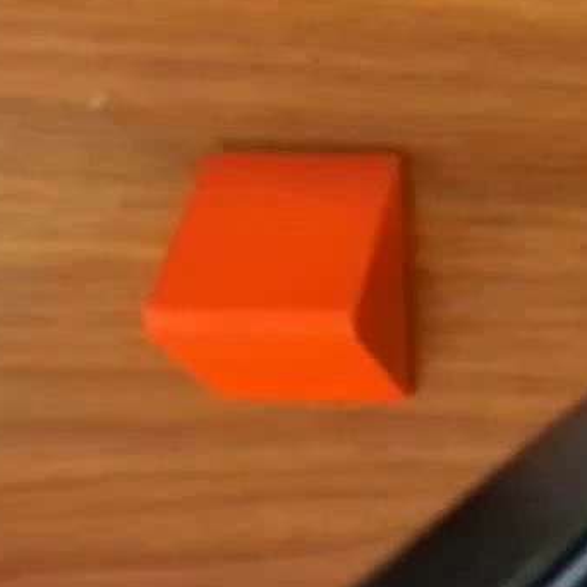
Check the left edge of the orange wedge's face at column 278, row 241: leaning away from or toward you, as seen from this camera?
away

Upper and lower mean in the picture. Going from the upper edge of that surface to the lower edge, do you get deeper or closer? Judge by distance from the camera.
closer

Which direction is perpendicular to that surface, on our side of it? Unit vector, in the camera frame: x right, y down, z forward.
[-0.35, -0.42, -0.84]

